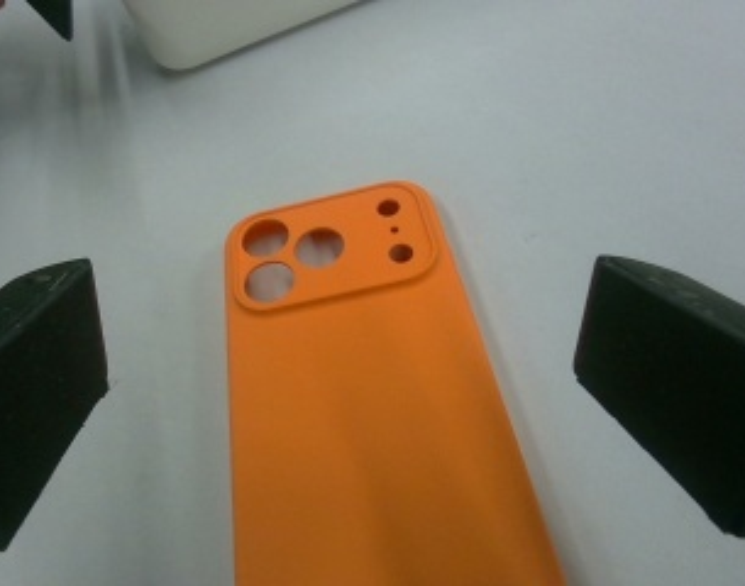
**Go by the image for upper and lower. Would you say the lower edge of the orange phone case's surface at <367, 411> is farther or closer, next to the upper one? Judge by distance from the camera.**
closer

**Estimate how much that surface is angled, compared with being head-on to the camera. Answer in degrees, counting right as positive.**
-7

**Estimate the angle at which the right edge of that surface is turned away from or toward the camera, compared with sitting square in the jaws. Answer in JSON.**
{"direction": "toward", "degrees": 13}

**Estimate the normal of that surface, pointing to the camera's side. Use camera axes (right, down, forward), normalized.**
(-0.11, -0.54, -0.83)

